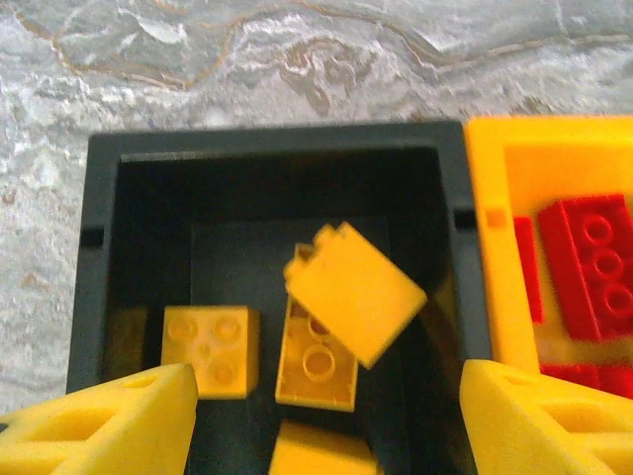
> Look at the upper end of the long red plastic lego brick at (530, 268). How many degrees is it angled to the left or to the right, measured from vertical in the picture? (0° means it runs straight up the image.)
to the left by 10 degrees
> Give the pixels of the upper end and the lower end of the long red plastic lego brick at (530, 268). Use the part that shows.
(520, 216) and (539, 323)
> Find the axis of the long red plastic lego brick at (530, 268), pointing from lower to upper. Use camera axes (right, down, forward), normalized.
(-0.07, -0.98, 0.19)
